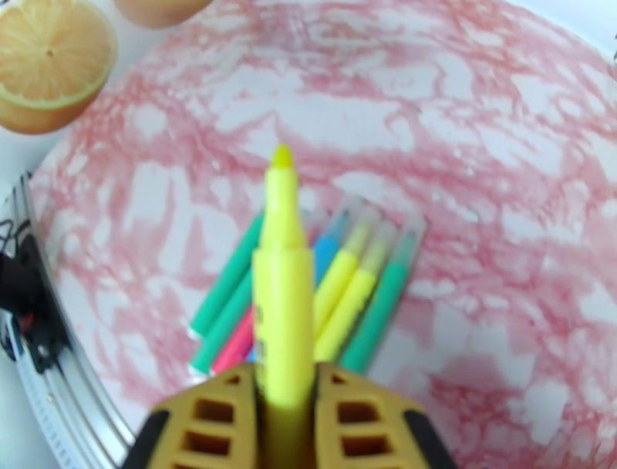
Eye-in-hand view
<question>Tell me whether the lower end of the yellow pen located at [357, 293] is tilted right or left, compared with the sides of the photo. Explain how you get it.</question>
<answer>Ends: lower [319, 362]; upper [391, 223]
Result: Left</answer>
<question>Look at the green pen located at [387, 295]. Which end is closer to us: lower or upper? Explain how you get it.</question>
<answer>Ends: upper [418, 217]; lower [351, 371]
Axis, lower to upper (right, down, forward): (0.46, -0.81, 0.36)
Result: The lower end</answer>
